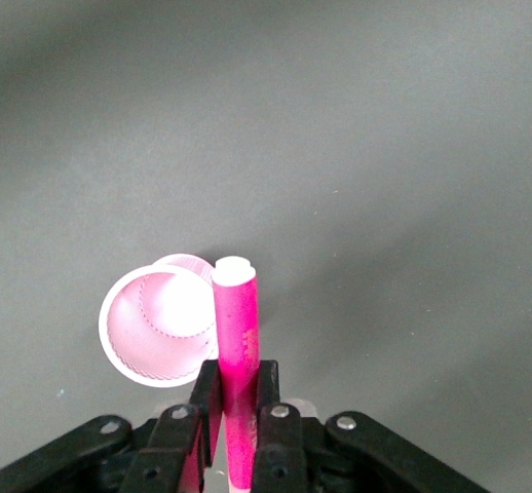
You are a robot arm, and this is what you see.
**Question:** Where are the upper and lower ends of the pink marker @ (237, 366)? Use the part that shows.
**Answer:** (235, 256) and (240, 492)

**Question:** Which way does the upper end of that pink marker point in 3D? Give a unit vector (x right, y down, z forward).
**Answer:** (0.01, -0.95, -0.33)

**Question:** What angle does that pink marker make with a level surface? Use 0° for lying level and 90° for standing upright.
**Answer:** 13 degrees

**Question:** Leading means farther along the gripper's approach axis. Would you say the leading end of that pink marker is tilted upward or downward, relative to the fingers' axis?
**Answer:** down

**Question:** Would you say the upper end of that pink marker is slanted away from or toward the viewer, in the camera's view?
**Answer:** toward

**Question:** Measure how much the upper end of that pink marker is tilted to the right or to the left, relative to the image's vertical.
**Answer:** left by 1 degree

